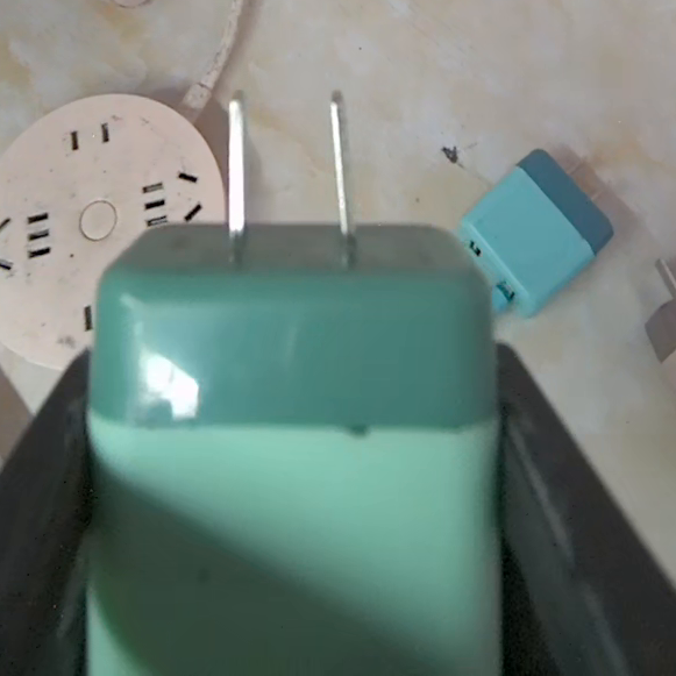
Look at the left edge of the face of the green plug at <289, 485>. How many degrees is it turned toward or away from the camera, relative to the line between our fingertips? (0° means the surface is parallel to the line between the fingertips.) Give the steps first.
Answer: Normal (right, down, forward): (0.04, 0.34, -0.94)
Line between the fingertips: (1.00, -0.02, 0.06)
Result: away by 2°
